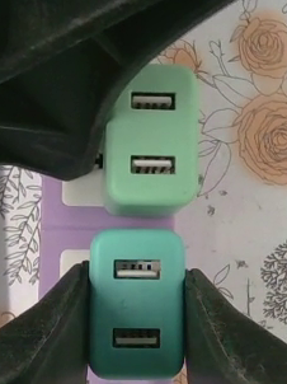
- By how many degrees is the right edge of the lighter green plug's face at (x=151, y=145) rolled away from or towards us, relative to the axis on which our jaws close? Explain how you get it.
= Normal (right, down, forward): [0.02, -0.13, -0.99]
Line between the fingertips: [1.00, 0.00, 0.00]
Result: 1° away
